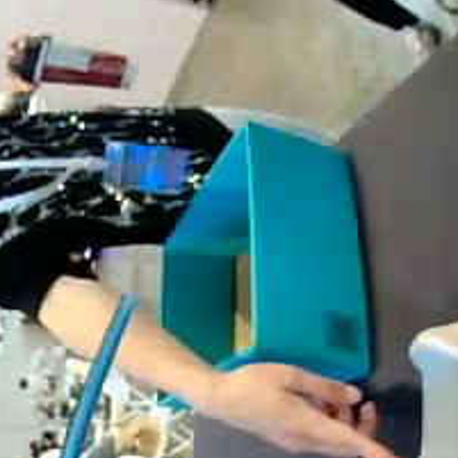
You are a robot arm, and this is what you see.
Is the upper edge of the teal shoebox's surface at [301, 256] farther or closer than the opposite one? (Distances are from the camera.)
Farther
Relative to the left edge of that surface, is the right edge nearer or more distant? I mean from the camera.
More distant
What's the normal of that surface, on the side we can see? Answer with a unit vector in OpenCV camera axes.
x=0.39, y=-0.48, z=-0.78
